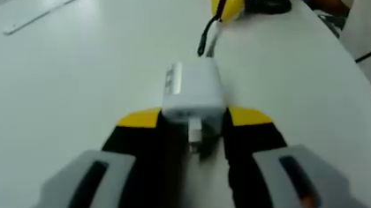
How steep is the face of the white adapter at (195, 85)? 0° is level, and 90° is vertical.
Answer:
1°
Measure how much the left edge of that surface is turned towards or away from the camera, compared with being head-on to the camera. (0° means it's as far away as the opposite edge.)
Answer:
away from the camera by 1°
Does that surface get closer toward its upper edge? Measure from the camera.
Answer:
nope
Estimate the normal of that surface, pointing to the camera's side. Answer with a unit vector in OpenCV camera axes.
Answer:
[-0.04, -0.67, -0.74]
